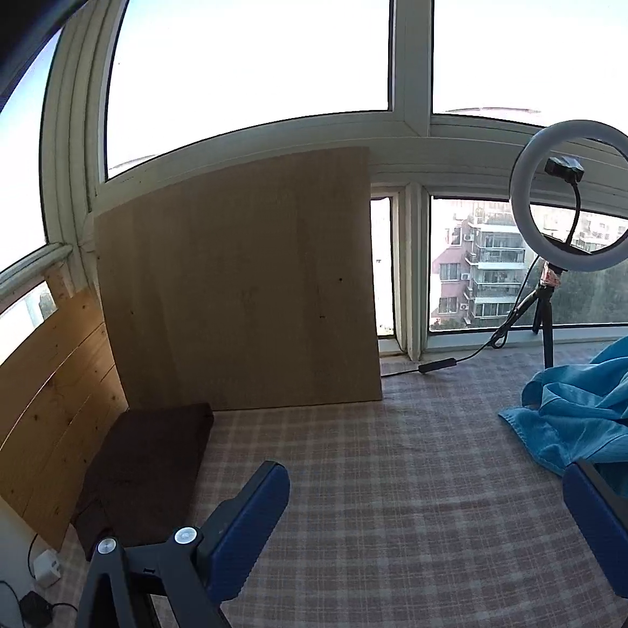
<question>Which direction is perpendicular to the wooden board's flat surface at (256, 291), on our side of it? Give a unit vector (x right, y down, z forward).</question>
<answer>x=-0.16, y=0.23, z=-0.96</answer>
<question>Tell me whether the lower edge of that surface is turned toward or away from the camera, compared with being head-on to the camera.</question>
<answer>away</answer>
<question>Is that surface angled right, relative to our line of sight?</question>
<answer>no</answer>
